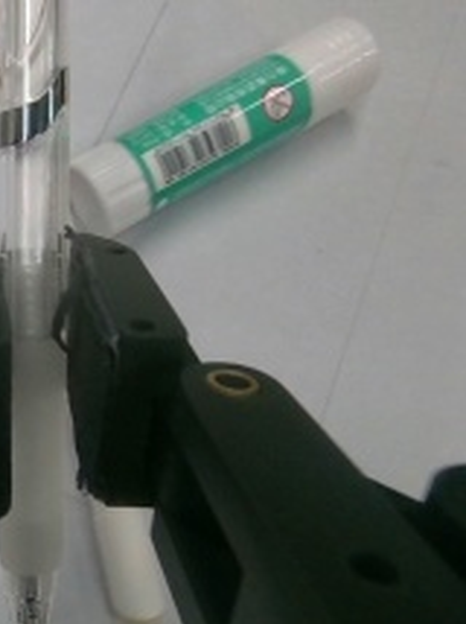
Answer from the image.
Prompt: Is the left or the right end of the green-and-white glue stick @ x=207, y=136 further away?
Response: the right end

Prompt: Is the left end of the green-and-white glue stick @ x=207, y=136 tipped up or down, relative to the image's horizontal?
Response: down

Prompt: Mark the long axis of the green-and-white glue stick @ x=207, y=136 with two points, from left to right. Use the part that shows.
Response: x=70, y=212 and x=375, y=43

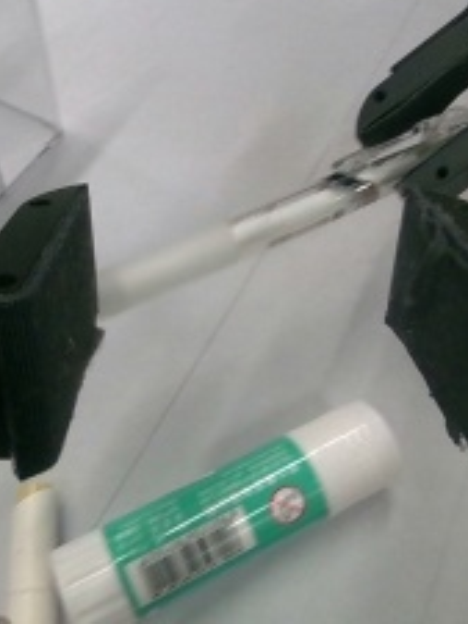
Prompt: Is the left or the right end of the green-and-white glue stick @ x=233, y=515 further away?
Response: the right end

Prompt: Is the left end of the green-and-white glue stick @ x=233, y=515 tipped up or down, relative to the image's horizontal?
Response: down

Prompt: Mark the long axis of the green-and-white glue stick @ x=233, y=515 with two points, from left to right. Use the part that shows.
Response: x=61, y=597 and x=394, y=436

